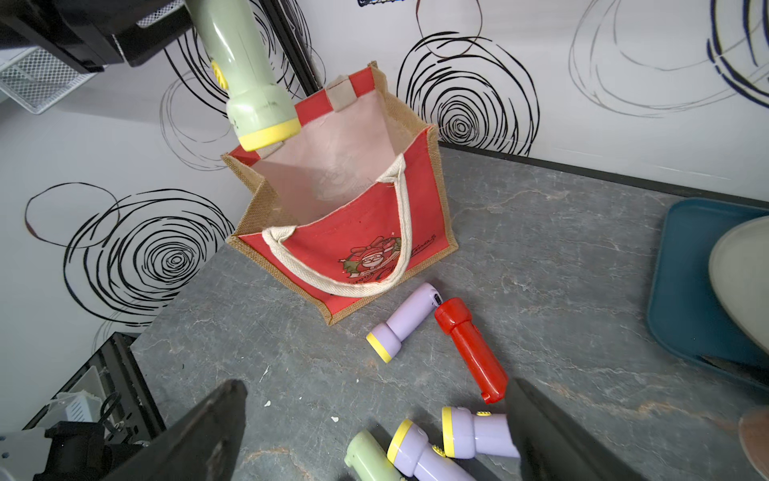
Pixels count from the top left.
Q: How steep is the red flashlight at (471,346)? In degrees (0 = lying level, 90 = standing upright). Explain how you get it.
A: Ends: lower (503,397); upper (444,301)
Axis, upper to lower (right, down, forward): (0.42, 0.72, -0.55)
Up: (-0.27, -0.55, -0.79)
Result: 4 degrees.
